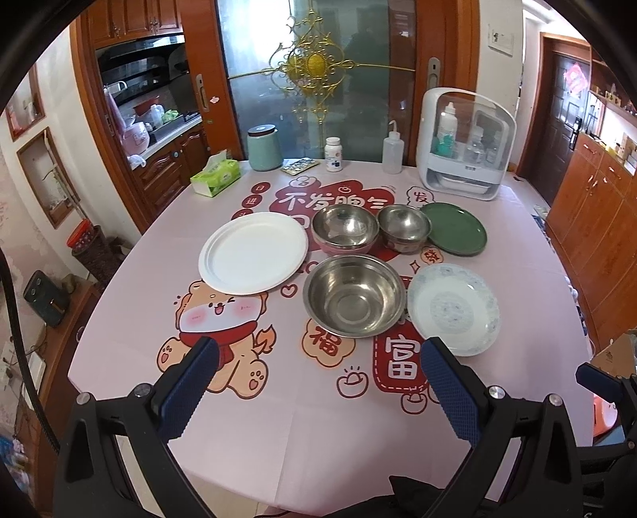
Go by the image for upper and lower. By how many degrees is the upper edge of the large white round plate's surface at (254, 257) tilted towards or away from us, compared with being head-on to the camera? 44 degrees away from us
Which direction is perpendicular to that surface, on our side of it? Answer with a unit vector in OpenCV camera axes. (-0.06, -0.67, -0.74)
